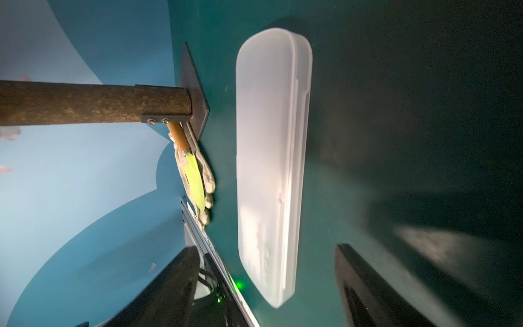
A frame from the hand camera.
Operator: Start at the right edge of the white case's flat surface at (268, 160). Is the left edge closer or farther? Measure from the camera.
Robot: Farther.
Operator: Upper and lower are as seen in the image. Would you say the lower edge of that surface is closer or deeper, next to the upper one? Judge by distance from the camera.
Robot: Deeper.
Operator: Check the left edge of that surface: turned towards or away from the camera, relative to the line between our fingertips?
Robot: Away from the camera.
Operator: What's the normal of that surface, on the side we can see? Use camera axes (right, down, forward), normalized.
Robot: x=-0.80, y=0.15, z=-0.58
